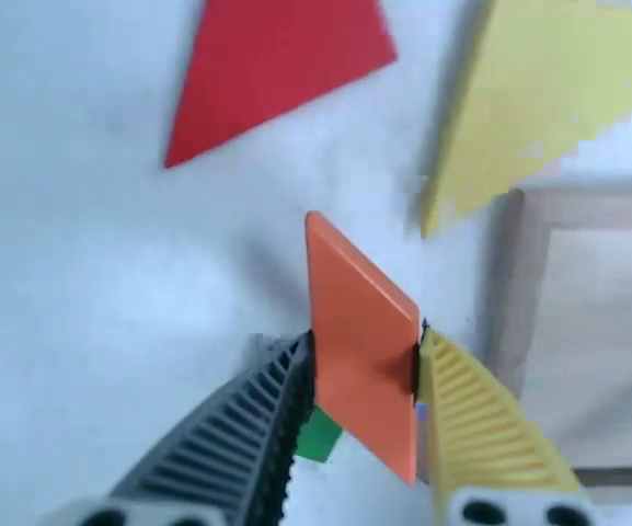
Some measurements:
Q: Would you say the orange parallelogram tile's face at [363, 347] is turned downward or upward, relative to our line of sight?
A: downward
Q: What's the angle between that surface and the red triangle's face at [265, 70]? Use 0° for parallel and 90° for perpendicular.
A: 12 degrees
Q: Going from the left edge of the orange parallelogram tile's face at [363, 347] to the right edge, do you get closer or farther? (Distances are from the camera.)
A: closer
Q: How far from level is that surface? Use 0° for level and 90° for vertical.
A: 11 degrees
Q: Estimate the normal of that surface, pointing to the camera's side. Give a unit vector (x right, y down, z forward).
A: x=-0.25, y=0.39, z=-0.89
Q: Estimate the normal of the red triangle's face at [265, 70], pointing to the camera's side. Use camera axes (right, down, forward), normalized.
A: x=-0.04, y=0.42, z=-0.91
